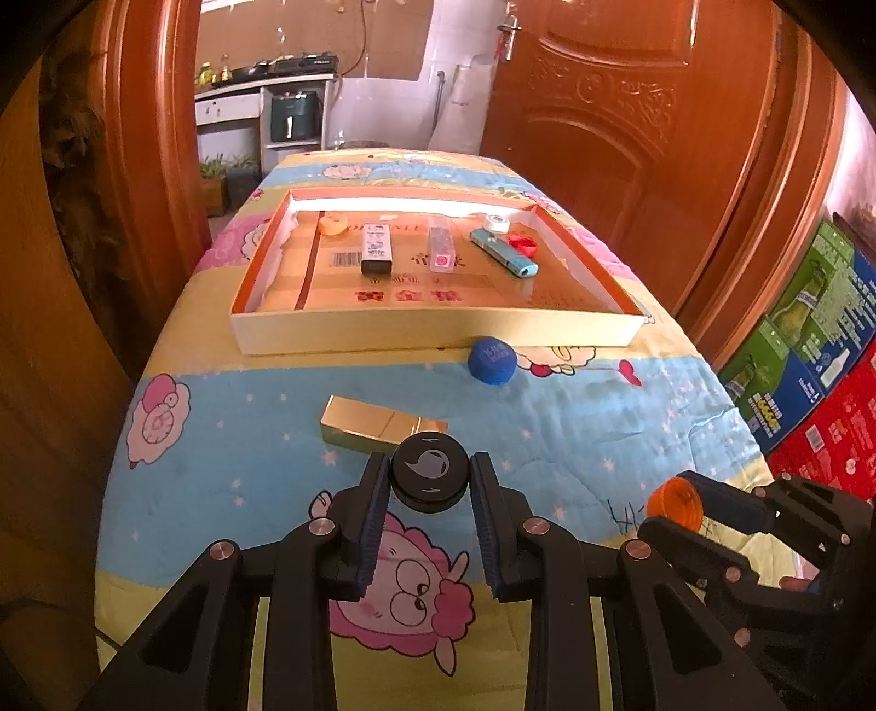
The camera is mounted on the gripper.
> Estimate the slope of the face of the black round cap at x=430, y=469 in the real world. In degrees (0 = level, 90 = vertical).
9 degrees
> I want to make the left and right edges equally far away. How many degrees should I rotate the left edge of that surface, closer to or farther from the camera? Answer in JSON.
{"turn": "none", "degrees": 0}
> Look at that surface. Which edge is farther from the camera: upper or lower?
upper
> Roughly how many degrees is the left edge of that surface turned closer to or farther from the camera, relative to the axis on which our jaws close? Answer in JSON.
{"direction": "none", "degrees": 0}
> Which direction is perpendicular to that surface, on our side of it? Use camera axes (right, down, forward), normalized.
(0.02, -0.64, -0.77)
